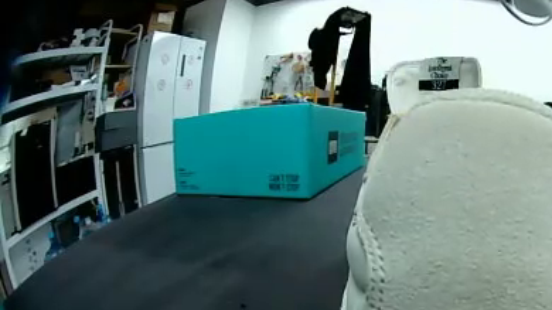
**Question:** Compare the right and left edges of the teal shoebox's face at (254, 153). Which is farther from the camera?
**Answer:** The left edge

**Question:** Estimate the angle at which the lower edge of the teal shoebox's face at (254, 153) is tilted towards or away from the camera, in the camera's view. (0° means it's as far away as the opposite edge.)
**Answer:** 8 degrees away from the camera

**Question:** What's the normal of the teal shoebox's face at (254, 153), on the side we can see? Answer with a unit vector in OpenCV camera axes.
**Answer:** x=-0.48, y=0.12, z=-0.87

